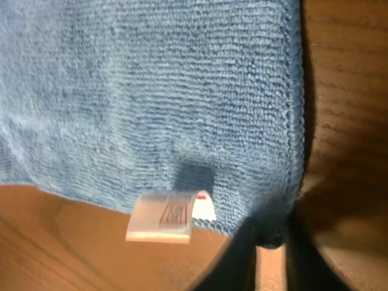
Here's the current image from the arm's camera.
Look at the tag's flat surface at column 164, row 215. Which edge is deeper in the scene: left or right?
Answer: left
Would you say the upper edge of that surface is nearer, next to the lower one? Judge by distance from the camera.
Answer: nope
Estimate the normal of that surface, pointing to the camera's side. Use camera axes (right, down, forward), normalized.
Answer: x=-0.40, y=-0.47, z=-0.79
